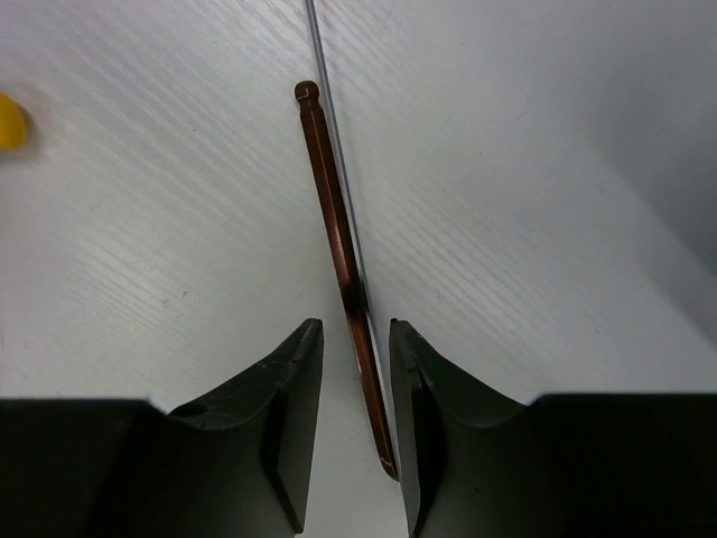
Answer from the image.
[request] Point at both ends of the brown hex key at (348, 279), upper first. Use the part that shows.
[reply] (305, 81) and (391, 481)
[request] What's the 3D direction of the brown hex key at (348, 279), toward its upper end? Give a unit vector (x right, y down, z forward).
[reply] x=-0.20, y=-0.94, z=-0.26
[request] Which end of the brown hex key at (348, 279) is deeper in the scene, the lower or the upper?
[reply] The lower end.
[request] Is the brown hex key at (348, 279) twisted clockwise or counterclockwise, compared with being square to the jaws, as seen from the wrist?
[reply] Counterclockwise.
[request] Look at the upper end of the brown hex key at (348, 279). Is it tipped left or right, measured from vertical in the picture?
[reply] Left.
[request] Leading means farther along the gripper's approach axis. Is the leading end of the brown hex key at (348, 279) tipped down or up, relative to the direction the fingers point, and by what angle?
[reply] Up by 56°.
